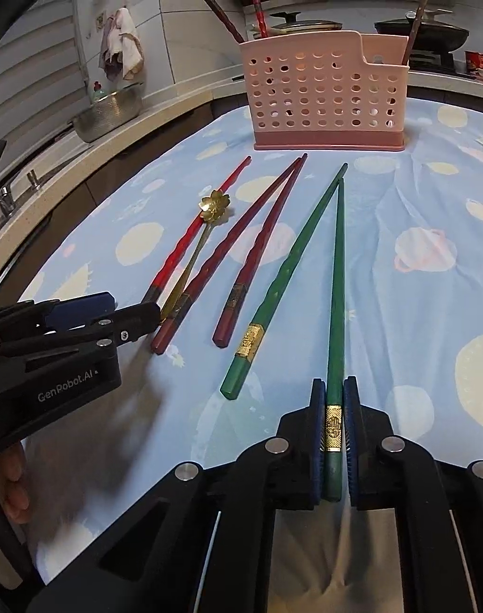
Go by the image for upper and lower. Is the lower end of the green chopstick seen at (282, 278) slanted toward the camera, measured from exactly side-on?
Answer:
Yes.
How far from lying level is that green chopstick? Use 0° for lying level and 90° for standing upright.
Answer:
1 degree.
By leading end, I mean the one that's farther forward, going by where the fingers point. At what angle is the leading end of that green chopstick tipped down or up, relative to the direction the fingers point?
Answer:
Up by 38 degrees.
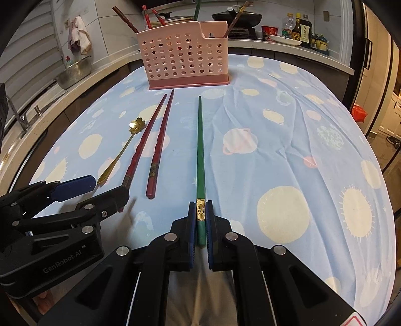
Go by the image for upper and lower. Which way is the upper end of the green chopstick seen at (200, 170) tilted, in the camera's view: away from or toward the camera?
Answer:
Away.
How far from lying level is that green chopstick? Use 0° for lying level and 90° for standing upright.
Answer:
3 degrees.
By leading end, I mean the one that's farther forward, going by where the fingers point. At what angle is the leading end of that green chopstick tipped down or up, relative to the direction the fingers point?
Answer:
Up by 34 degrees.
